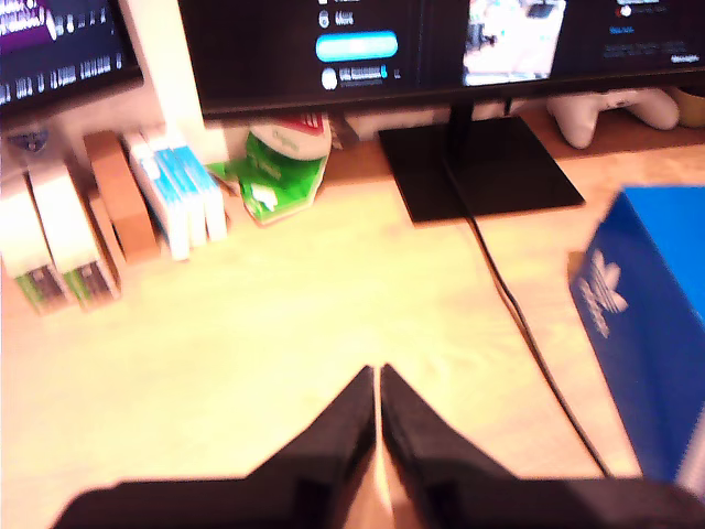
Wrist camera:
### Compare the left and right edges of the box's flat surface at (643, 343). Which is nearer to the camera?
The right edge.

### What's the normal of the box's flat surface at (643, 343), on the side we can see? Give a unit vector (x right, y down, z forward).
x=-1.00, y=-0.03, z=0.00

